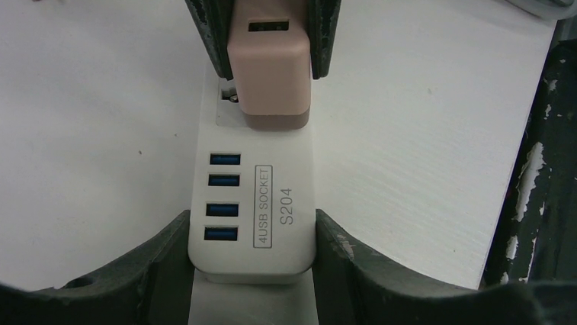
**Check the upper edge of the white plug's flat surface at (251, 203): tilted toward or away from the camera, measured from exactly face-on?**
away

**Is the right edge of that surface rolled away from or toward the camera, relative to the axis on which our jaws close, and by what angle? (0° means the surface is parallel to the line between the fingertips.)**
toward by 2 degrees

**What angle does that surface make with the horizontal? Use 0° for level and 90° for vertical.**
1 degree

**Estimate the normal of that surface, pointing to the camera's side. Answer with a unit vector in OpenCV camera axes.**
(0.05, -0.40, -0.91)

